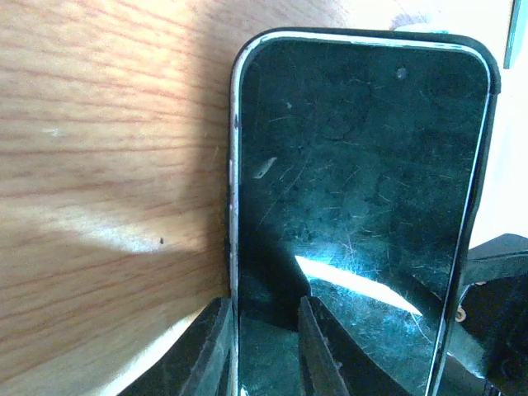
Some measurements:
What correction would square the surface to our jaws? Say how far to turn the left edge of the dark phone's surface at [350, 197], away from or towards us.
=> Turn it 2 degrees away from us
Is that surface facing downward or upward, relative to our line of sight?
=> Down
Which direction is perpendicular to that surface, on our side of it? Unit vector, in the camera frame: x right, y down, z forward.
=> (0.03, 0.24, -0.97)
